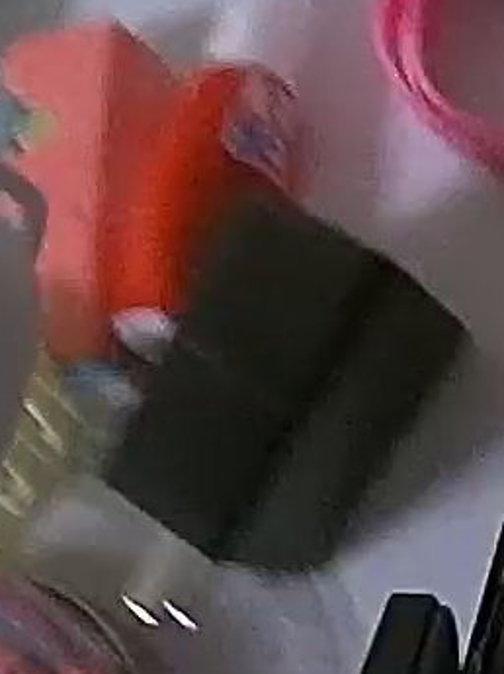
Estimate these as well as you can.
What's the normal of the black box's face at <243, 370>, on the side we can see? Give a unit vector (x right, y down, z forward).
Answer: x=-0.43, y=-0.19, z=-0.88
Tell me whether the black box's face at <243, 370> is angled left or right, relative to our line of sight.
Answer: Left
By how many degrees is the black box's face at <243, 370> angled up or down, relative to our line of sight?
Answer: 11° up
